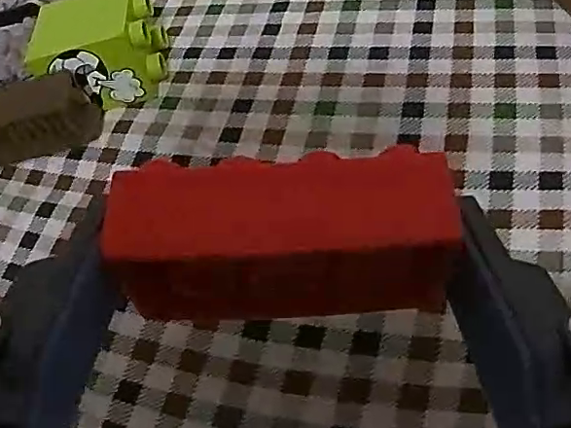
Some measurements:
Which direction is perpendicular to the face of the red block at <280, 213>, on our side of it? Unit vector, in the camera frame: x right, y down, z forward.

x=-0.07, y=-0.49, z=-0.87

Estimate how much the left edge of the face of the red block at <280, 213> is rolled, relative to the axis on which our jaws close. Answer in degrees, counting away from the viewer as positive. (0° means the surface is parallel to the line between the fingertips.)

4

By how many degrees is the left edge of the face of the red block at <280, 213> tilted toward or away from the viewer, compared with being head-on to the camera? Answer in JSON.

{"direction": "away", "degrees": 5}

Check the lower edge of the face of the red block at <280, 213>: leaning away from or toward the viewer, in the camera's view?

Toward.

